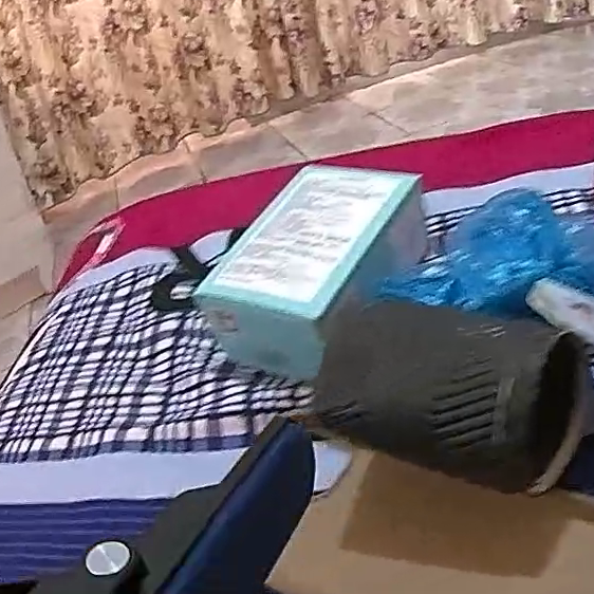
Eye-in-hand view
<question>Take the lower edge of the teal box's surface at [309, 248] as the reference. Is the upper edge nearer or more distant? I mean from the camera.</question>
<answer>more distant</answer>
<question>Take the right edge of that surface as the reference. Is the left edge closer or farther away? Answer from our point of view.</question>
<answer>farther away</answer>
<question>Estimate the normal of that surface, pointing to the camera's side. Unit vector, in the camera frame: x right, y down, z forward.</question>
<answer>(-0.27, -0.73, -0.62)</answer>
